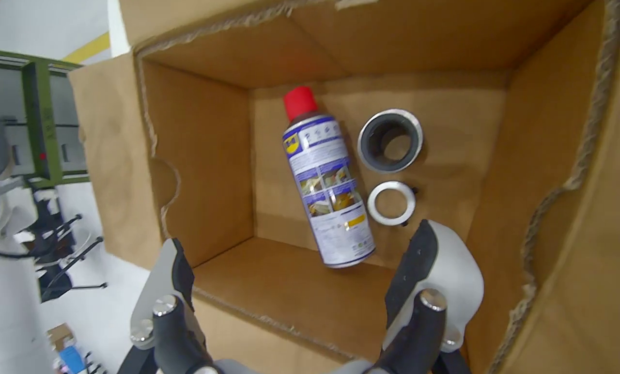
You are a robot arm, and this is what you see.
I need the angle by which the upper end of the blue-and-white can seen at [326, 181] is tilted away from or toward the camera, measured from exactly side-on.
1° away from the camera
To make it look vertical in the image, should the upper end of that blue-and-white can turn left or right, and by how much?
turn it 17° right
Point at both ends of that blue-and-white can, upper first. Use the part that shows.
[296, 87] and [352, 266]
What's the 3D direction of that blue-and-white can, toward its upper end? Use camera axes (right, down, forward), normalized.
[-0.31, -0.95, 0.01]
